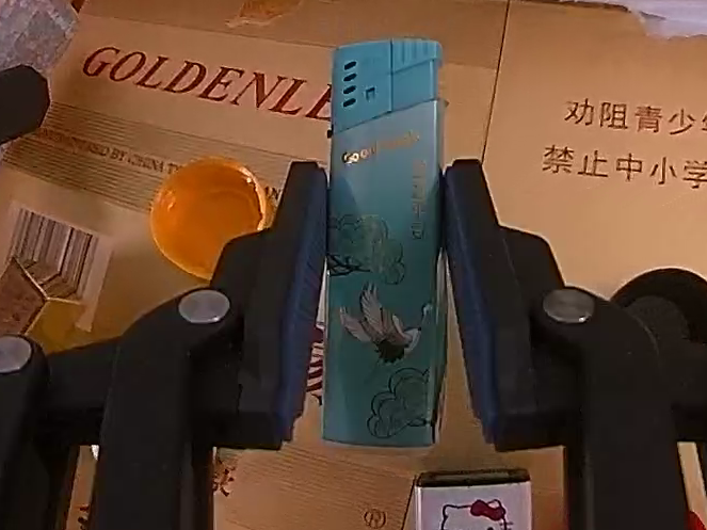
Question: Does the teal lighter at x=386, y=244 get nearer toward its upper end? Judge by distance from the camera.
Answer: no

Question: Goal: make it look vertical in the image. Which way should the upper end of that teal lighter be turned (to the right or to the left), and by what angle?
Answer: turn it 1 deg right

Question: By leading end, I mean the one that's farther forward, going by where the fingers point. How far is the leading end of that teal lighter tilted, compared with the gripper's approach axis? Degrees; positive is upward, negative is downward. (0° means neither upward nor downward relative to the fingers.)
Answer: 47

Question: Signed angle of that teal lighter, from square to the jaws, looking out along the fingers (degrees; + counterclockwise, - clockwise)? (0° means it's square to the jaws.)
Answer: 1

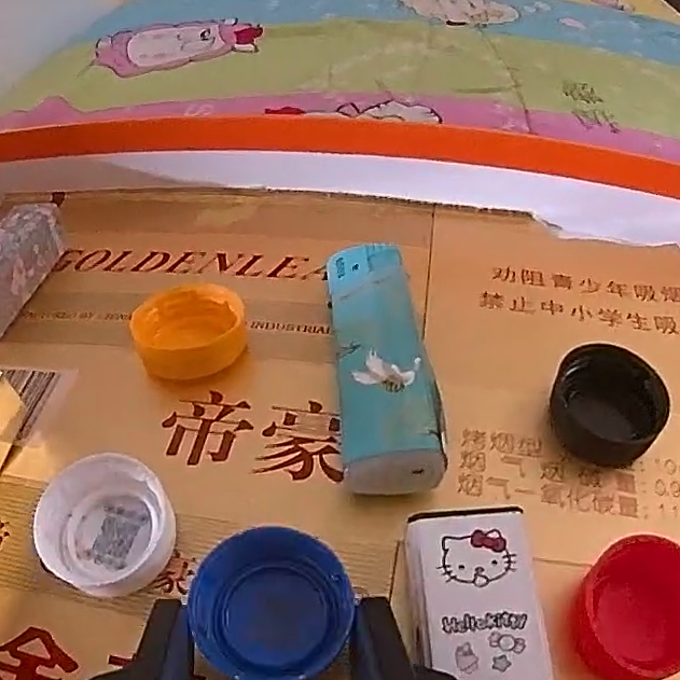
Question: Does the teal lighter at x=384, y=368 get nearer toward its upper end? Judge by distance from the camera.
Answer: no

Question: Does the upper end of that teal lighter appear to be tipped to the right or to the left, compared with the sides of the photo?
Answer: left

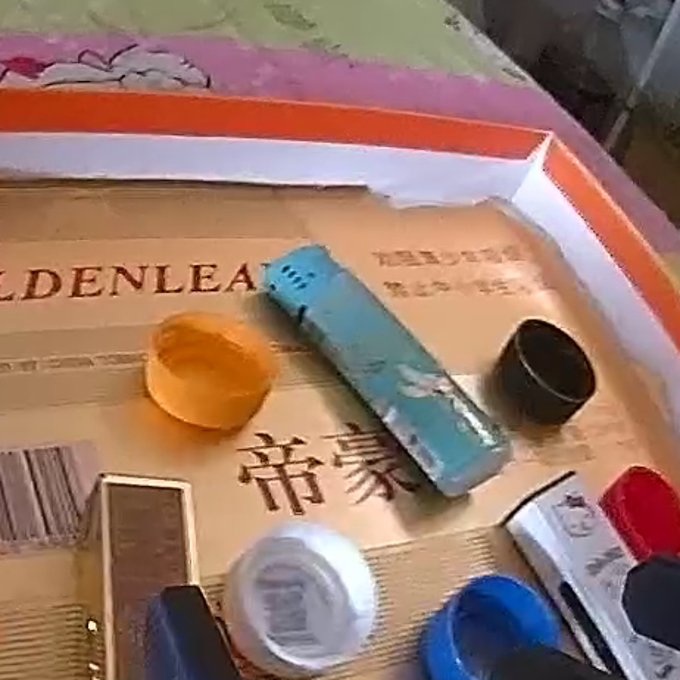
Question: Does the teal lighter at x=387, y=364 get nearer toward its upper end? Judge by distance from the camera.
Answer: no

